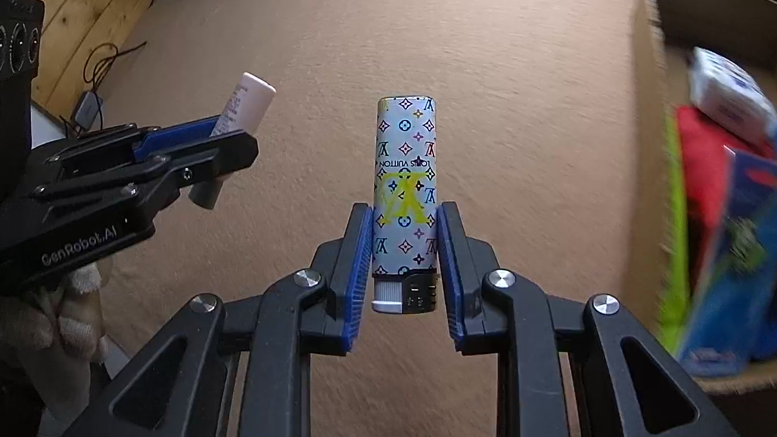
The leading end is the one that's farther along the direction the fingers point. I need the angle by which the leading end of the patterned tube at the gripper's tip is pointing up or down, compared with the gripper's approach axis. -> up by 53 degrees
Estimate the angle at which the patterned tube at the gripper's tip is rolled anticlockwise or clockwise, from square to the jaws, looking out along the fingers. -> anticlockwise by 2 degrees
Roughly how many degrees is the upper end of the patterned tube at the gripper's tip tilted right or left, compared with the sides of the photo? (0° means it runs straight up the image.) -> left by 2 degrees
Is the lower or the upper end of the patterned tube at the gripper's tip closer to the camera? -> the lower end
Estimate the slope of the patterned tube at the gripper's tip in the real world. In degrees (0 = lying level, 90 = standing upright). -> 9 degrees
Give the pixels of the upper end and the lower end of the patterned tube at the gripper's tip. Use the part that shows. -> (401, 96) and (408, 313)
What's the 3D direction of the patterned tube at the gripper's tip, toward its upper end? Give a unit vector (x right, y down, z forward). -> x=-0.02, y=-0.99, z=0.11
